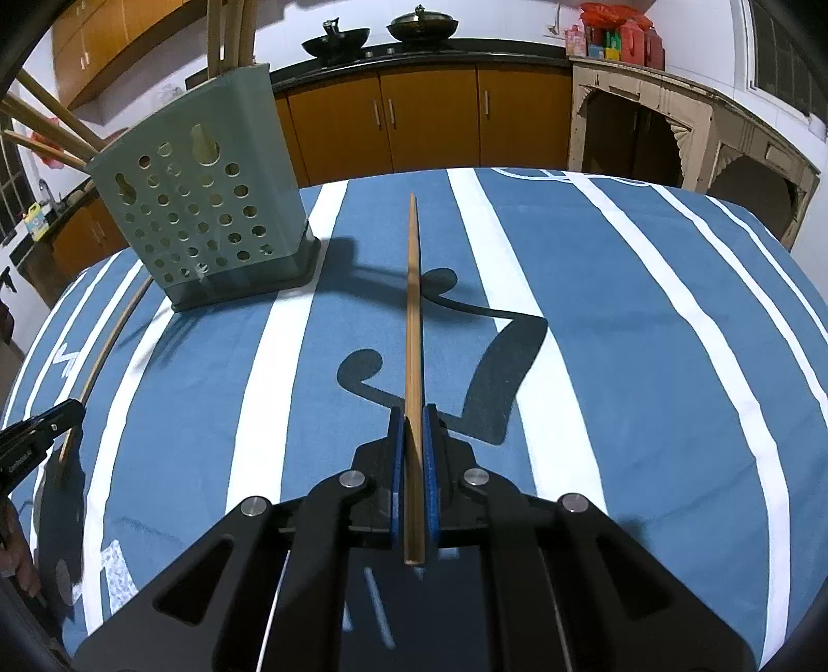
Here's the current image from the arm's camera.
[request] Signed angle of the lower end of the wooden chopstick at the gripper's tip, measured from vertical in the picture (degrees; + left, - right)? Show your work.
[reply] Ends: lower (414, 564); upper (413, 193)
Result: 0
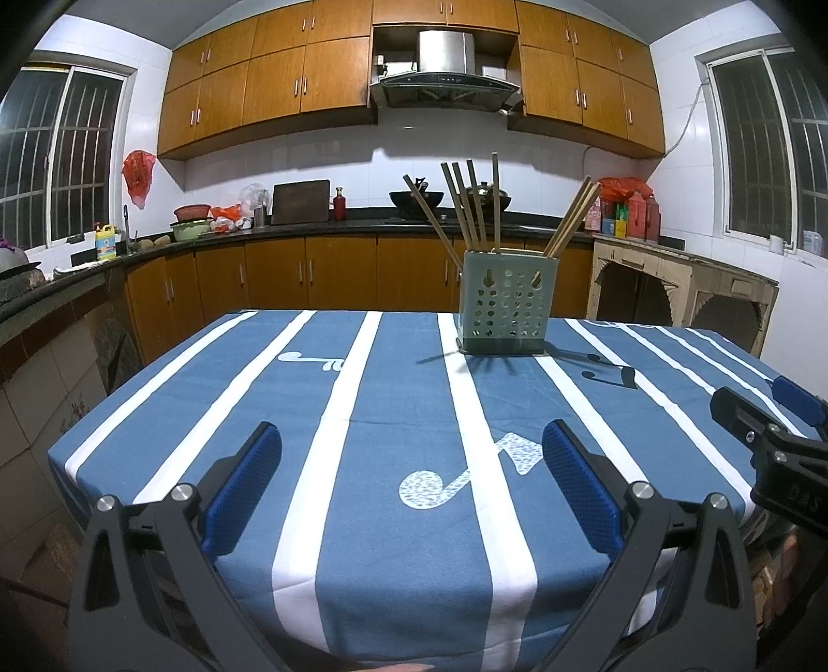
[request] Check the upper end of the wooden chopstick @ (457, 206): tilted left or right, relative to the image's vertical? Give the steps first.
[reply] Ends: upper (443, 162); lower (470, 250)
Result: left
